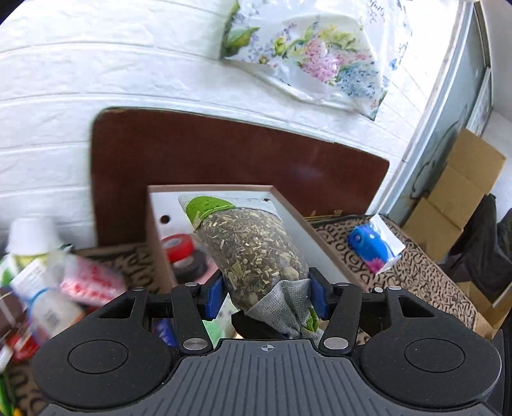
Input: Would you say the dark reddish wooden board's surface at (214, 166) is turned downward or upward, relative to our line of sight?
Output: downward
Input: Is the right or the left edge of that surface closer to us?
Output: the left edge
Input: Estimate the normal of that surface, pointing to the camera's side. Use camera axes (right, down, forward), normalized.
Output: (0.49, 0.56, -0.67)
